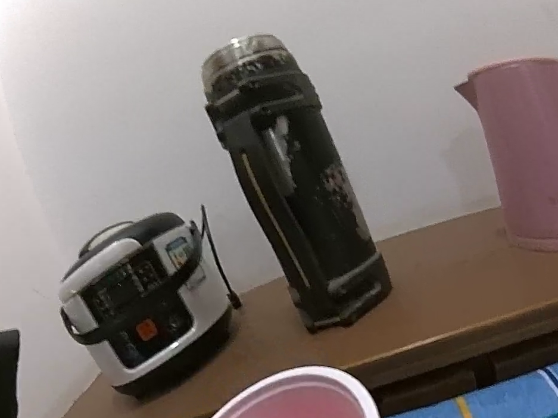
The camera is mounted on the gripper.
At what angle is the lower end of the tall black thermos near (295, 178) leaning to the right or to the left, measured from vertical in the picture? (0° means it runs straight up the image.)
24° right
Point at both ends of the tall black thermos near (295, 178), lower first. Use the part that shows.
(356, 322) and (232, 39)
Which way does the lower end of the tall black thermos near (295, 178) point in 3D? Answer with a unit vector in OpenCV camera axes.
(0.41, 0.91, 0.03)
